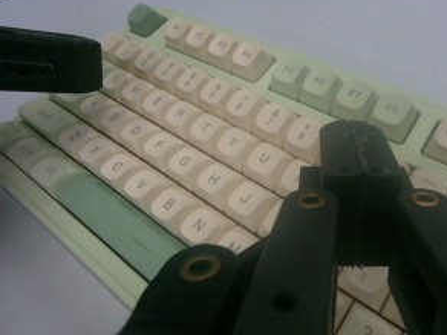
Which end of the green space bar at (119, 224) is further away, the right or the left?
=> Left.
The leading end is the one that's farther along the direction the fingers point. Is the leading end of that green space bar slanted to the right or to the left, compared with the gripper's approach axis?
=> Left.
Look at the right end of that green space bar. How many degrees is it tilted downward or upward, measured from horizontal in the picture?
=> Down by 39°.
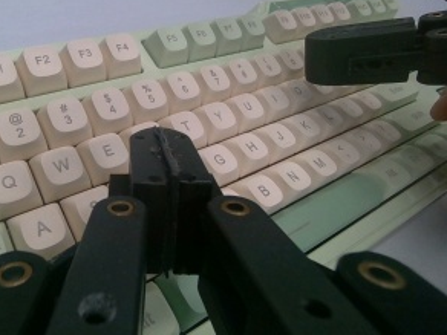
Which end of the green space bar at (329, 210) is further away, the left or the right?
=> Right.
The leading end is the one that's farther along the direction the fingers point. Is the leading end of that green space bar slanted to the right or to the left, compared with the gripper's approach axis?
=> Right.
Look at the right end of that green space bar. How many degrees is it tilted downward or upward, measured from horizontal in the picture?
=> Up by 32°.
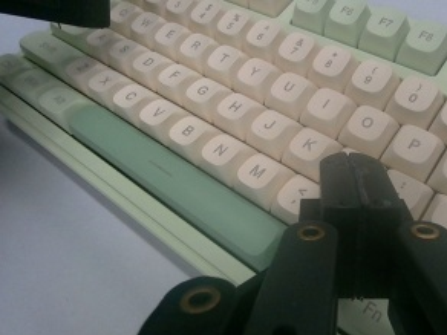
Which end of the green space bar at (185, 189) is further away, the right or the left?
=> Left.
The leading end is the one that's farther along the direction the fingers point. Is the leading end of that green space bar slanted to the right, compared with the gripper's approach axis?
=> No.
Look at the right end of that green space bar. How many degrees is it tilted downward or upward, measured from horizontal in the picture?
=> Down by 35°.
